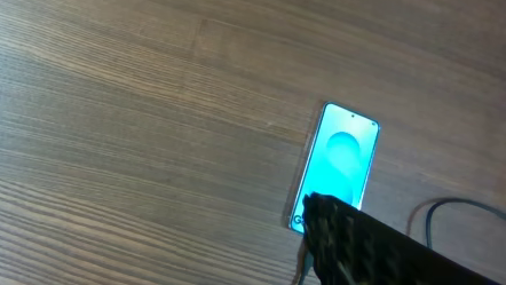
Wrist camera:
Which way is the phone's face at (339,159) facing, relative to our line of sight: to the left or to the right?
To the right
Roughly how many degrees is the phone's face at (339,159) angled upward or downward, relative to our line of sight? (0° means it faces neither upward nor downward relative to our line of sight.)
Downward by 5°
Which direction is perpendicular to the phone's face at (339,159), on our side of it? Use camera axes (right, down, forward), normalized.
x=0.39, y=0.05, z=-0.92
